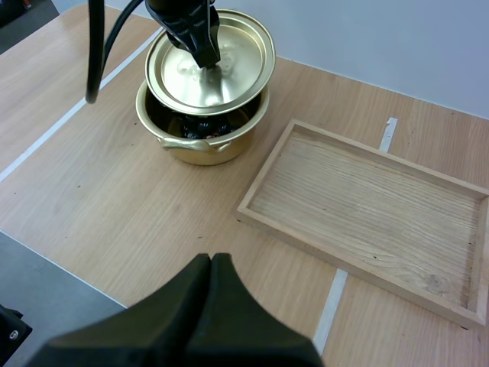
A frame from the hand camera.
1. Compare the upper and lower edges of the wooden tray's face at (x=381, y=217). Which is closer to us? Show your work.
Normal (right, down, forward): x=-0.02, y=-0.52, z=-0.86
Result: Lower
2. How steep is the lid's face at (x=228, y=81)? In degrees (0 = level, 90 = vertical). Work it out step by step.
Normal (right, down, forward): x=-0.13, y=-0.30, z=-0.95
Up: x=-0.04, y=-0.51, z=-0.86
Result: 14°
